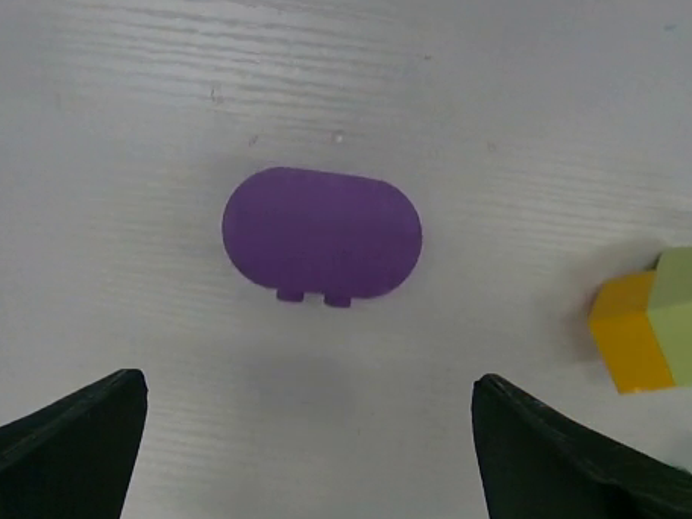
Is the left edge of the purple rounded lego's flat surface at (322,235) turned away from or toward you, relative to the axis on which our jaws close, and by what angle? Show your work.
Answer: Normal (right, down, forward): (0.07, 0.17, -0.98)
Line between the fingertips: (1.00, 0.01, 0.03)
Result: 2° toward.
